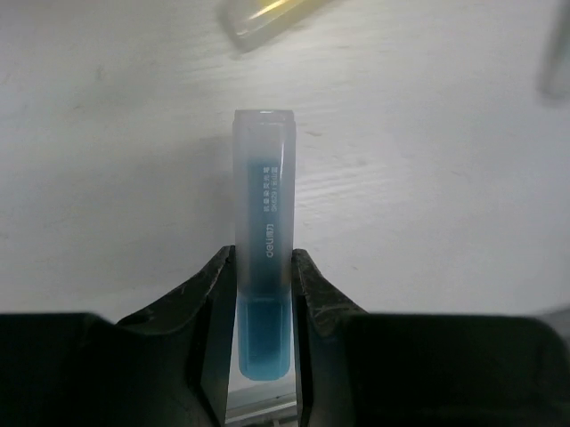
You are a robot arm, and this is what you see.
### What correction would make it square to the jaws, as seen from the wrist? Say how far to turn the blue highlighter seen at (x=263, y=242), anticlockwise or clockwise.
Turn it 3 degrees anticlockwise

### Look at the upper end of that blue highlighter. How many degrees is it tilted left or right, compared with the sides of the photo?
1 degree right

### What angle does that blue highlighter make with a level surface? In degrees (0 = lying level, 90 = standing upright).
4 degrees

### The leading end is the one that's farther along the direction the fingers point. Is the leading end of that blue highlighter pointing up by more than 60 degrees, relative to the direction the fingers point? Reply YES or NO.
NO

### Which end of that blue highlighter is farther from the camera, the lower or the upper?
Lower

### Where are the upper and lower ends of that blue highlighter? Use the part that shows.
(x=267, y=110) and (x=260, y=381)

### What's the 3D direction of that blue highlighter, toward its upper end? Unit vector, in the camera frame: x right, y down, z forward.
x=0.04, y=-0.98, z=-0.19

